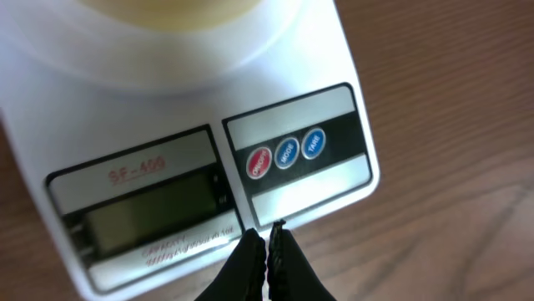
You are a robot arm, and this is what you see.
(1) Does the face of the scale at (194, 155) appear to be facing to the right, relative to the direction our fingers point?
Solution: Yes.
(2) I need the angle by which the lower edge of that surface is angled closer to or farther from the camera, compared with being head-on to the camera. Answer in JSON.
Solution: {"direction": "farther", "degrees": 5}
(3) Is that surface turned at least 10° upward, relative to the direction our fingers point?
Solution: Yes.
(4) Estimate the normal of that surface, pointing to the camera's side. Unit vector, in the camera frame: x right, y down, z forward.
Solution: x=0.25, y=0.07, z=-0.96
